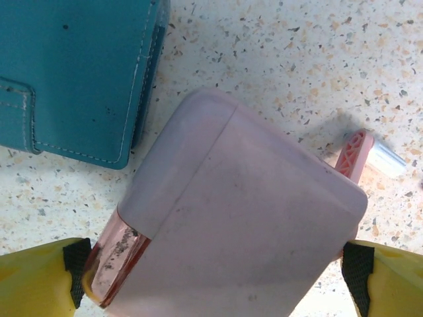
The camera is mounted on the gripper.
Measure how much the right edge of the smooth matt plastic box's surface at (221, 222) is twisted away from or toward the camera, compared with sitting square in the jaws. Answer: 4 degrees away.
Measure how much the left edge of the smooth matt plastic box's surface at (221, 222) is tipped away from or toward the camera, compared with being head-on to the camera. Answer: 5 degrees toward.
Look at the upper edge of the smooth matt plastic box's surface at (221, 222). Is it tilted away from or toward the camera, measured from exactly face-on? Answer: Toward.
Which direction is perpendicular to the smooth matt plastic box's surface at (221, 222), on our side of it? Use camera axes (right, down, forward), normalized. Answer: [0.05, 0.20, -0.98]
